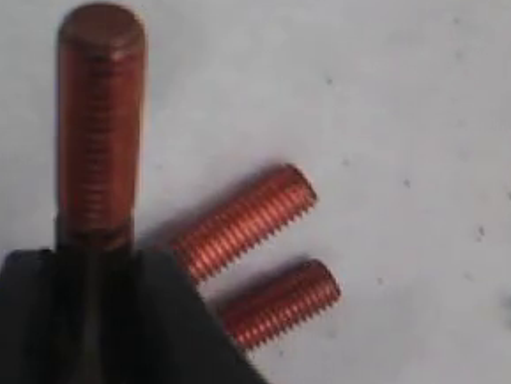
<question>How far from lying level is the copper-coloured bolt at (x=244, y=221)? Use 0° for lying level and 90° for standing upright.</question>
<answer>6°.</answer>
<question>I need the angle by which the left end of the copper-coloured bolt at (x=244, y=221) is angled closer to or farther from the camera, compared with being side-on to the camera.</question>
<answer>0°.</answer>
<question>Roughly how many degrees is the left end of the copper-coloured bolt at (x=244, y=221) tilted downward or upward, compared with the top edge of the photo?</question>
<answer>37° down.</answer>
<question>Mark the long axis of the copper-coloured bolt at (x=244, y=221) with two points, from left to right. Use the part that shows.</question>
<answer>(x=183, y=266) and (x=304, y=176)</answer>
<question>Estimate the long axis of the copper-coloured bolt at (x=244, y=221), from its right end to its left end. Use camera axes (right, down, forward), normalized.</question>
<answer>(-0.80, 0.60, -0.02)</answer>
